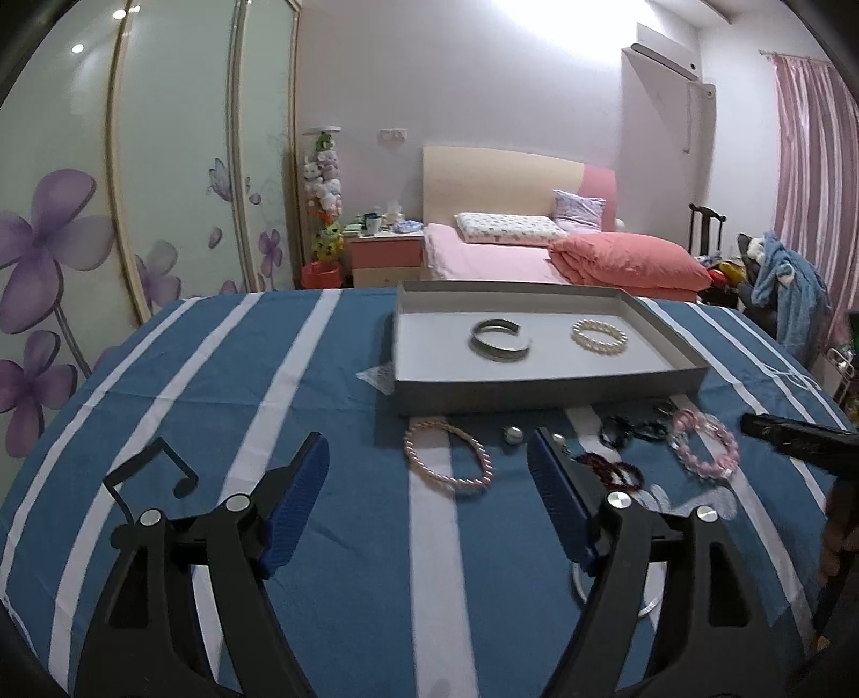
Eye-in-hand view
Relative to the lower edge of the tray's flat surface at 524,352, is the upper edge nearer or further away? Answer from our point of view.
Further away
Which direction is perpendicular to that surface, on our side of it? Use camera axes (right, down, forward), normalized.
[0.02, -0.83, -0.55]
